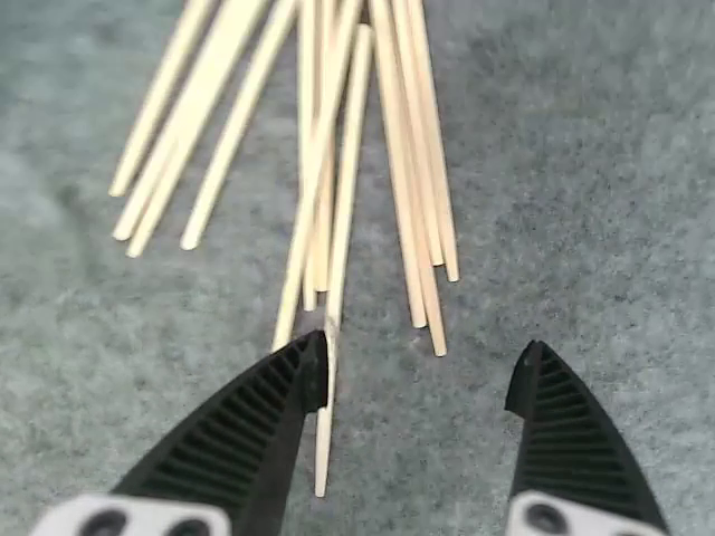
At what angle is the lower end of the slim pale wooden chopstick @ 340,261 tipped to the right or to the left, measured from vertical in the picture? 5° left
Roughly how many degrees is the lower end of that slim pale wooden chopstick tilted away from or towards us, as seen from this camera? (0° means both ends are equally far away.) 17° away
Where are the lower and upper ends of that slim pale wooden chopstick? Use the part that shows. 318,496 and 362,24
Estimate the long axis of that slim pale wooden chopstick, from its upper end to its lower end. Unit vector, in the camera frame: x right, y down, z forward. (-0.10, 0.96, 0.26)
